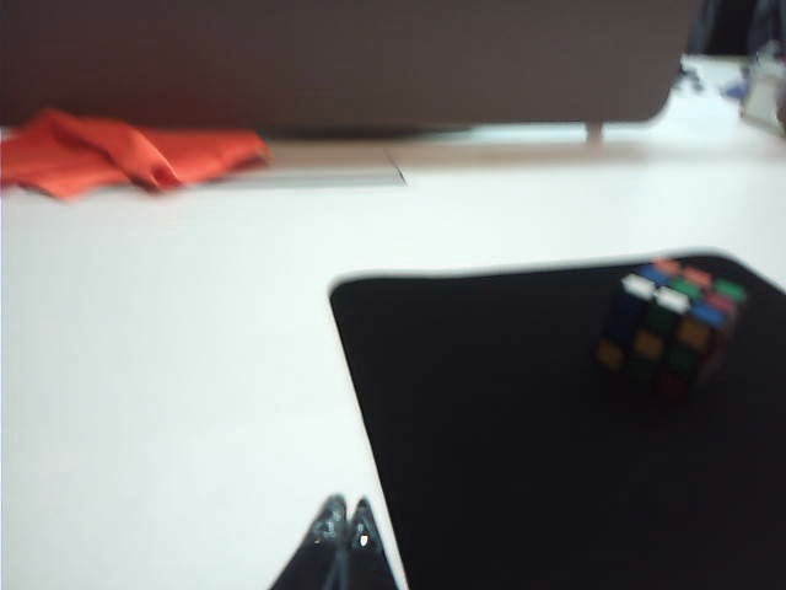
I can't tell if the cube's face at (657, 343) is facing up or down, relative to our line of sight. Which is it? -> down
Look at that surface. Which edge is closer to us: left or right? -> the right edge
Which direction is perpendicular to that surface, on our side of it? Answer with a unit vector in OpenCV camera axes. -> [-0.68, 0.34, -0.65]
